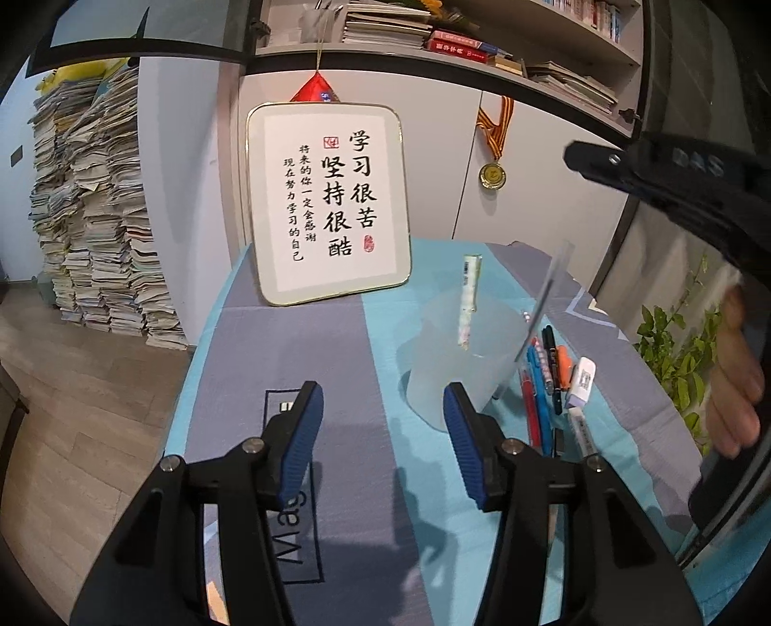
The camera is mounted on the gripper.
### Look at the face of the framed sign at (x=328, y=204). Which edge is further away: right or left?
the right edge

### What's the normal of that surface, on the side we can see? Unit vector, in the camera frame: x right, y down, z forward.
x=0.42, y=0.22, z=-0.88

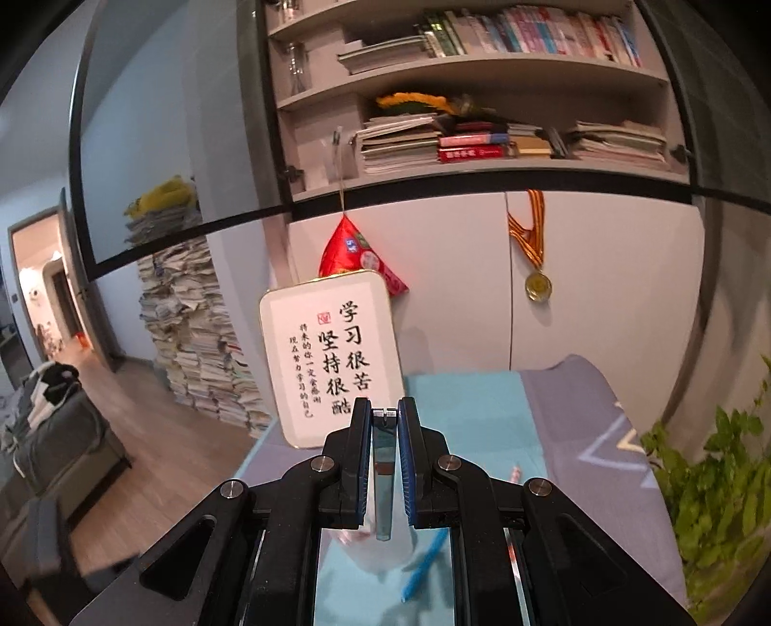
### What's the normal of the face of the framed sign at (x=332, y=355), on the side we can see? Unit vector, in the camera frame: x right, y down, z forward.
x=-0.01, y=-0.06, z=-1.00

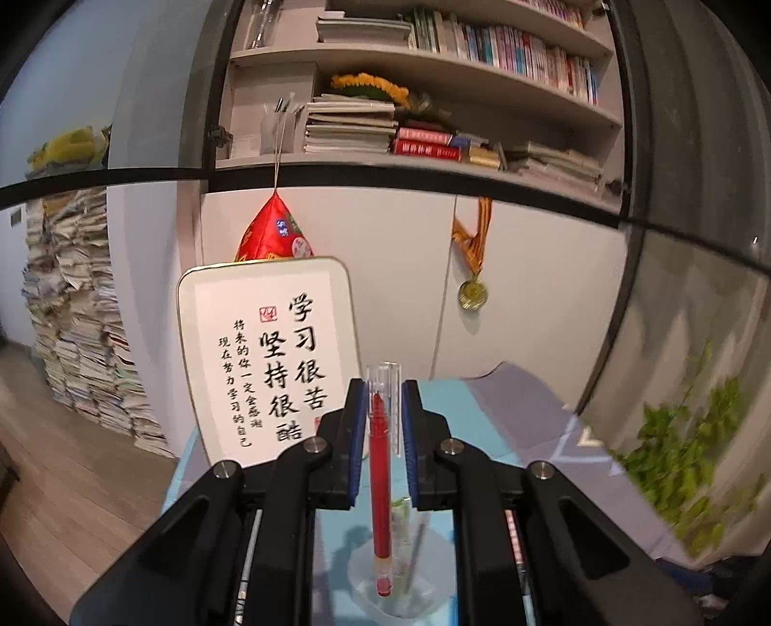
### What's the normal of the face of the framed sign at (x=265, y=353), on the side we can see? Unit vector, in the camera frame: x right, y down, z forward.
x=0.42, y=-0.06, z=-0.90

